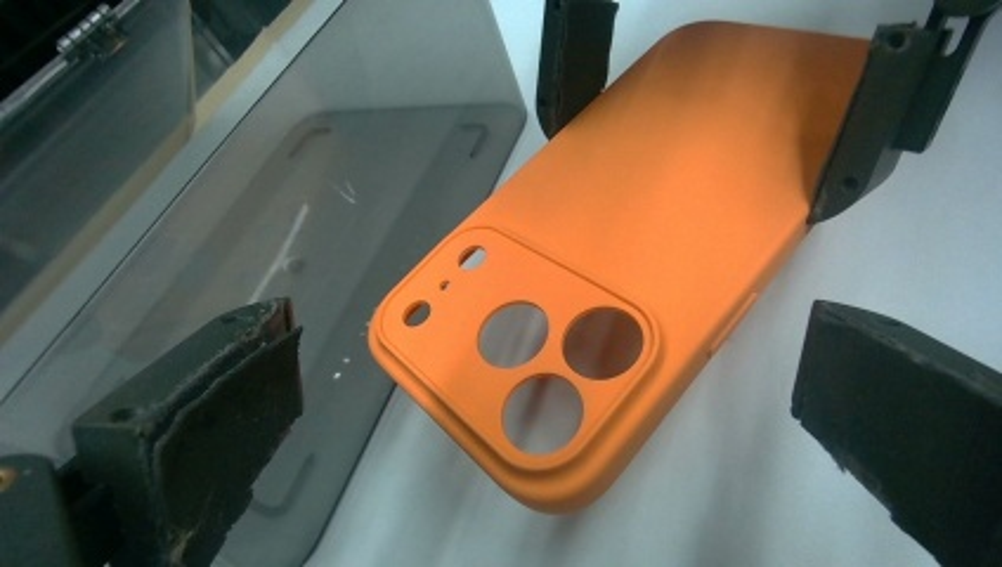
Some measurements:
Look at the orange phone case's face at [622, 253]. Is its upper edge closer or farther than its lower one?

Farther.

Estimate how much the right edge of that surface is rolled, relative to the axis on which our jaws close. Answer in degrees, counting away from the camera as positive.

-16

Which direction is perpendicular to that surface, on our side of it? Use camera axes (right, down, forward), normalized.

(-0.28, -0.59, -0.76)

